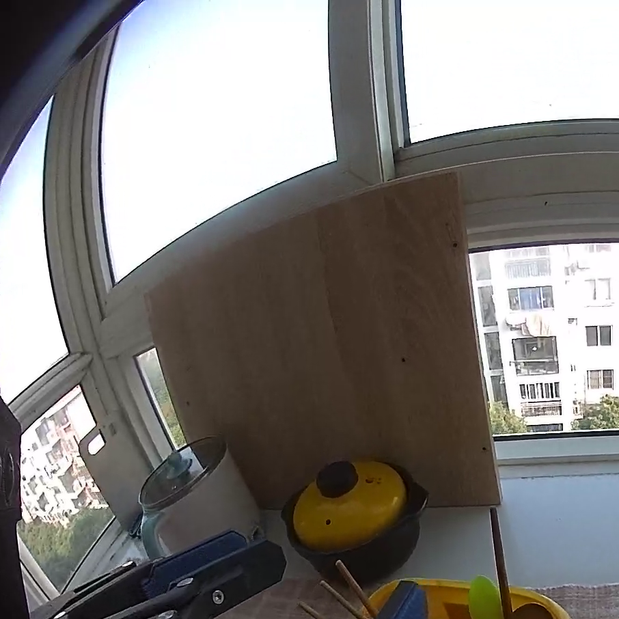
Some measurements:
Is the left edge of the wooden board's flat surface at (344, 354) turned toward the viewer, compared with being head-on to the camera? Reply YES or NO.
NO
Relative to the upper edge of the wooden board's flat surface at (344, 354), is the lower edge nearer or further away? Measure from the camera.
Further away
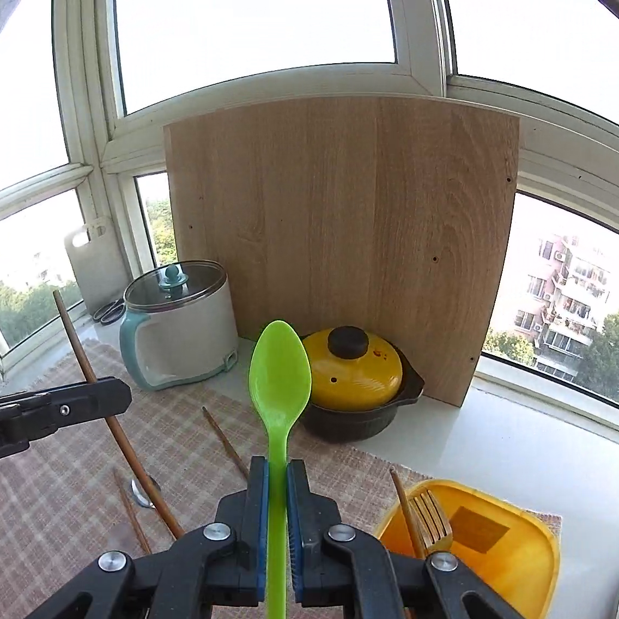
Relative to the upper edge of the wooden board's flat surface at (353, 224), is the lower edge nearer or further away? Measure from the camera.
Further away
